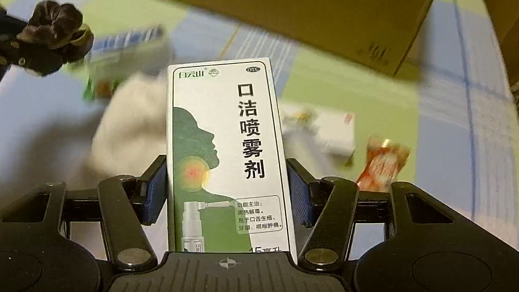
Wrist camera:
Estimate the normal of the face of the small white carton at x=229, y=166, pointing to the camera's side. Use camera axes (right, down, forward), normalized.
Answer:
x=0.02, y=-0.31, z=-0.95
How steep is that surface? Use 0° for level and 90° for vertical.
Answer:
10 degrees
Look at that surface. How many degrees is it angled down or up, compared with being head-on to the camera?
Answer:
Up by 15 degrees
